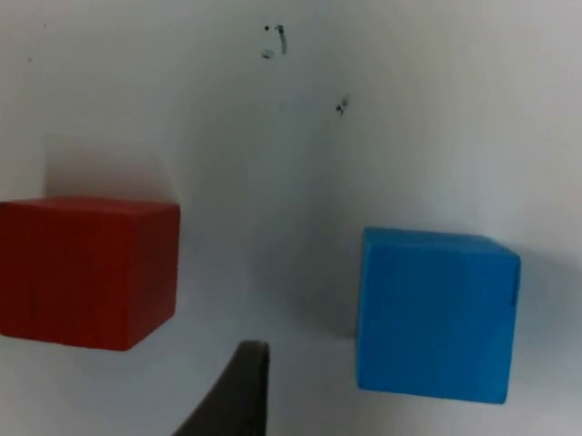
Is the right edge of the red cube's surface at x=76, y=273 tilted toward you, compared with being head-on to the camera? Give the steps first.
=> Normal (right, down, forward): (-0.13, 0.06, -0.99)
Result: Yes
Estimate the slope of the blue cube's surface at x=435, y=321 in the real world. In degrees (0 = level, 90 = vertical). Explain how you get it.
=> Normal (right, down, forward): (-0.12, 0.05, -0.99)
Up: (-0.12, 0.07, -0.99)
Result: 1 deg
